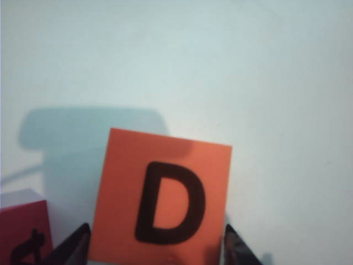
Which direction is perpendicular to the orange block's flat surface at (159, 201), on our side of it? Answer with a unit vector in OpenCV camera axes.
x=0.06, y=-0.12, z=-0.99
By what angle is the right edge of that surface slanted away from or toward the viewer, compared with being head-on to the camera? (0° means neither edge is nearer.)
0 degrees.
